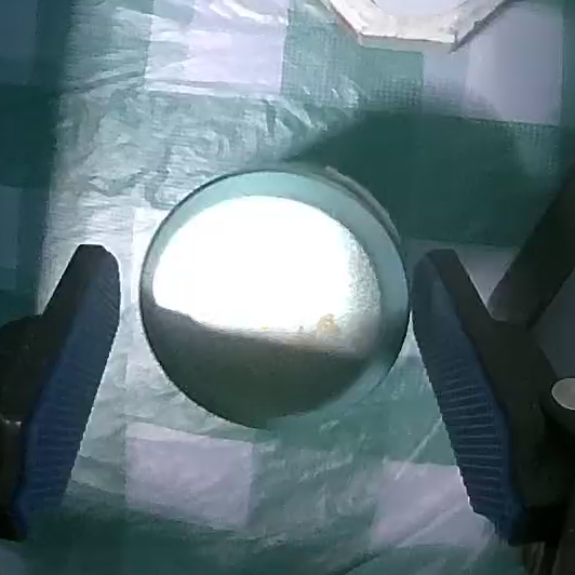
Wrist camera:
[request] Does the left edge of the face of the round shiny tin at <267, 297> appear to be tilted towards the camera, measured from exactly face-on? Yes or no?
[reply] No.
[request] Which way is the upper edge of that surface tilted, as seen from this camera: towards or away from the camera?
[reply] Towards.
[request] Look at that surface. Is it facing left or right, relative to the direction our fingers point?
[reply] Left.
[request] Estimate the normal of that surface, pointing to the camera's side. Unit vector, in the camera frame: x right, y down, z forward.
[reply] [-0.11, 0.27, -0.96]
